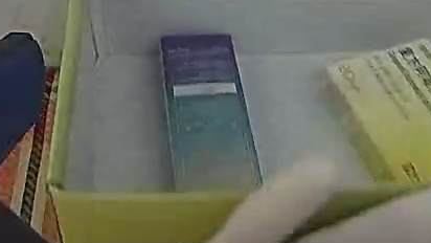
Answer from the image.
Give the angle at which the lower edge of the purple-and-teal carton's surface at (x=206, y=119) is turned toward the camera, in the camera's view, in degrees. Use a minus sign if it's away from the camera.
40

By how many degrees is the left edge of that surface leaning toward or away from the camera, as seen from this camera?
3 deg toward the camera

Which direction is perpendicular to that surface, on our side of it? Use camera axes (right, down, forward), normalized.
(0.05, -0.63, -0.77)

